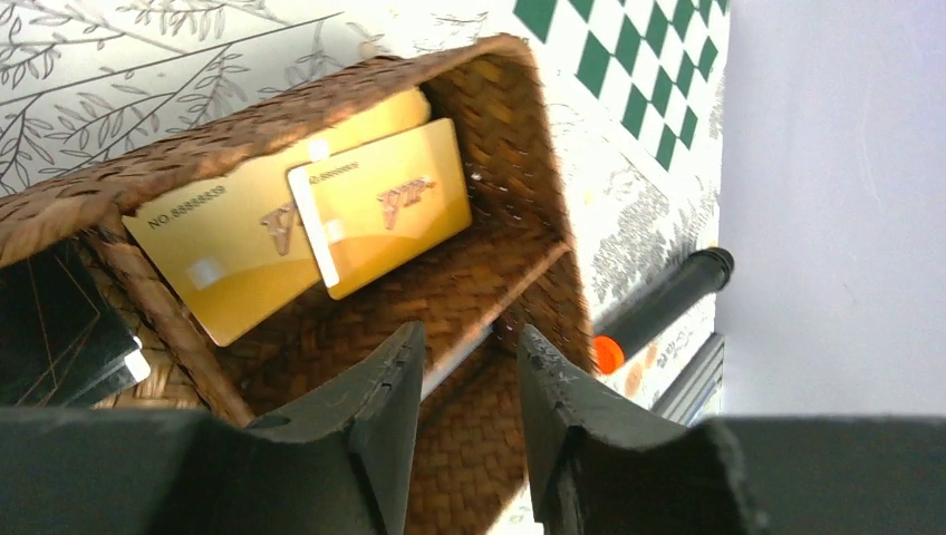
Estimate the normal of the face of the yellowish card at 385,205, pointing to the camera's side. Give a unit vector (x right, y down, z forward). (0.72, 0.14, -0.68)
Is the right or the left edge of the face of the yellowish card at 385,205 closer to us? the left edge
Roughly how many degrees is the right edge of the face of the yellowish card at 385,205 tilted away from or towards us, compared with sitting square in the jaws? 46° away from us
